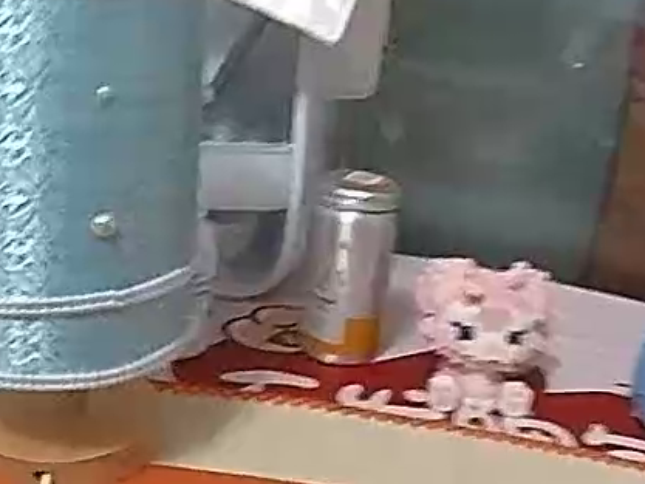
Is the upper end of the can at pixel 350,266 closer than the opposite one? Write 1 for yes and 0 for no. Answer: 1
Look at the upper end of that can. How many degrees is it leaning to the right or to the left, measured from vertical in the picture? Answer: 7° right
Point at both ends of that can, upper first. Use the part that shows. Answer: 361,170 and 339,363
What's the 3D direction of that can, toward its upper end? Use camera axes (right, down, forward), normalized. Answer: [0.10, -0.95, -0.30]
